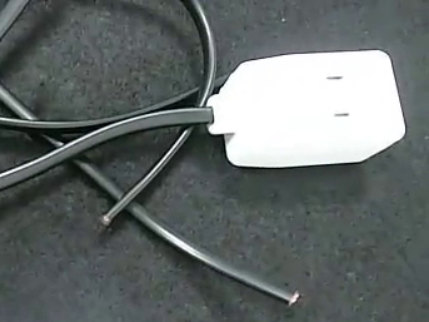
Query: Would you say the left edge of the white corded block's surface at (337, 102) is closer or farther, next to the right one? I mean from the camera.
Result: Closer.
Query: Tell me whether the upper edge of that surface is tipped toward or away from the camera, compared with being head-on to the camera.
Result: Away from the camera.
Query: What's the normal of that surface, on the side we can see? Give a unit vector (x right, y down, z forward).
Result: (0.29, -0.36, -0.88)
